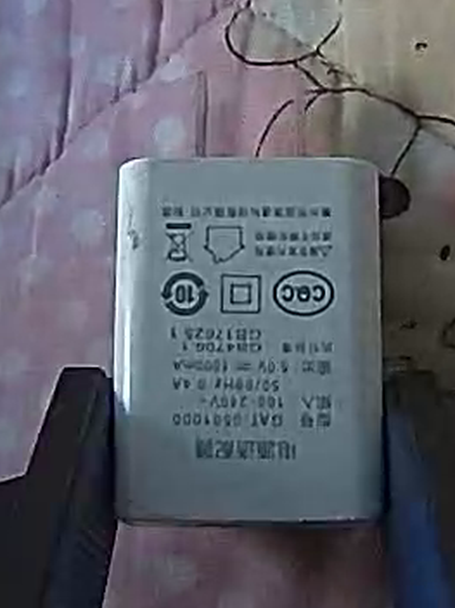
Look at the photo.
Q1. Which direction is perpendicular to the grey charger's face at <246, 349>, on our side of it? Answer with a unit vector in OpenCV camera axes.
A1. [-0.05, -0.20, -0.98]

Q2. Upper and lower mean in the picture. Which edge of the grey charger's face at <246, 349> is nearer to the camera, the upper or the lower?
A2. The lower edge.

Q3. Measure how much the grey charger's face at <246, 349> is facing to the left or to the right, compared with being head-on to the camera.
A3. To the left by 2 deg.

